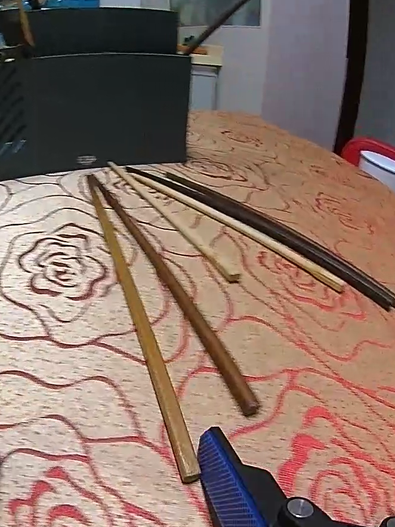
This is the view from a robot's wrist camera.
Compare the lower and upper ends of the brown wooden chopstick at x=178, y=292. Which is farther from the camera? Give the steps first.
Ends: lower x=255, y=413; upper x=93, y=176
Axis, upper to lower (right, down, forward): (0.45, 0.54, -0.72)
Result: upper
